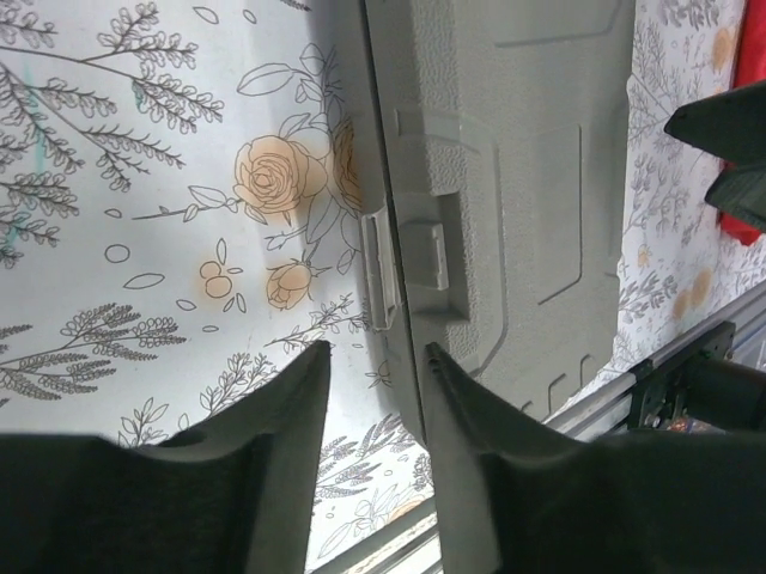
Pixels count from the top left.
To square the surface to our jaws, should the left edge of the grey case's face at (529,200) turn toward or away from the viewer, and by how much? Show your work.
Normal (right, down, forward): x=0.61, y=0.22, z=-0.77
Line between the fingertips: x=1.00, y=0.00, z=0.00
Result: turn it 37 deg away from the viewer
